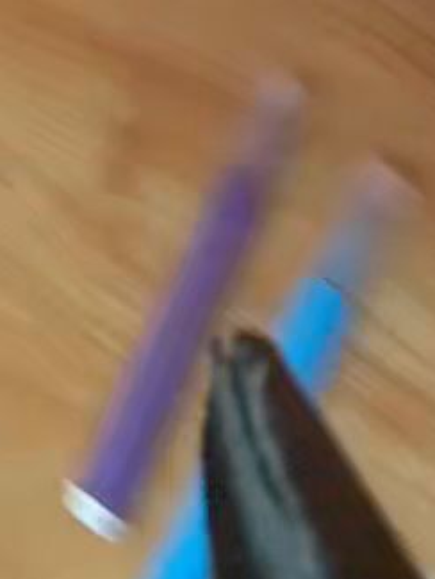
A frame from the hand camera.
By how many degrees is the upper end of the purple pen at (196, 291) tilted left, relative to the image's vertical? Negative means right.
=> -25
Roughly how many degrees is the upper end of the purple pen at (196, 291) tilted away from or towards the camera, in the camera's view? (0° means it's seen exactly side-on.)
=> Away by 9°
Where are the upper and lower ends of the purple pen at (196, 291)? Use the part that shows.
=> (295, 80) and (86, 525)
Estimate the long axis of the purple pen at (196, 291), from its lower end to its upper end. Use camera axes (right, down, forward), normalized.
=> x=0.48, y=-0.86, z=0.16
